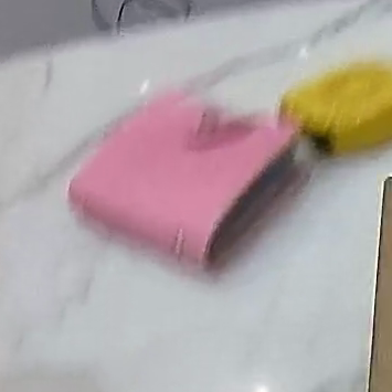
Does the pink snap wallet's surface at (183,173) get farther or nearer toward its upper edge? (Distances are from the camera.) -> farther
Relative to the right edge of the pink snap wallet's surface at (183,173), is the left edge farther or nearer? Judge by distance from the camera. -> farther
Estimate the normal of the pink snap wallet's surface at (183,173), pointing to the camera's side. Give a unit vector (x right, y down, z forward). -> x=-0.40, y=-0.71, z=-0.58
